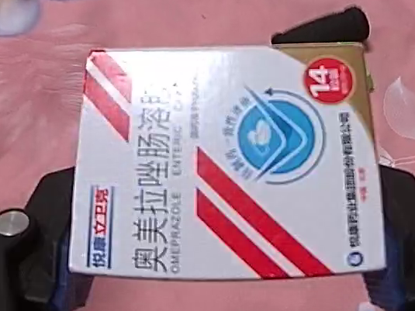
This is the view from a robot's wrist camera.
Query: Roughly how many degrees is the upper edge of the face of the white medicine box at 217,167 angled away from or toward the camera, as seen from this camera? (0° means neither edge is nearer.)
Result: away from the camera by 8 degrees
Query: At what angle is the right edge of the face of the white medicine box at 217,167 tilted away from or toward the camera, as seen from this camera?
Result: toward the camera by 2 degrees
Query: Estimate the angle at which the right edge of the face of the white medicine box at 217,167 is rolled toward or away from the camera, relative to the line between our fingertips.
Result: toward the camera by 1 degree
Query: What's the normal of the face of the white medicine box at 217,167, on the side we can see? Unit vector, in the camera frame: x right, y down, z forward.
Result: x=-0.05, y=-0.16, z=-0.99
